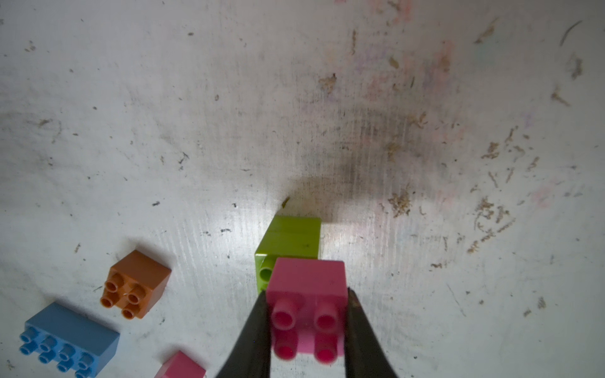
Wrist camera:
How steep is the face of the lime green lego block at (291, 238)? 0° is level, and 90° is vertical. 81°
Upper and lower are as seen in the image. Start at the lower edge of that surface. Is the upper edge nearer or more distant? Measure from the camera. more distant
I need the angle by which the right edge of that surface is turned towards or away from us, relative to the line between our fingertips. 2° away
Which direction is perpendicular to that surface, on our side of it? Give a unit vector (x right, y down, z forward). (0.02, -0.89, -0.46)
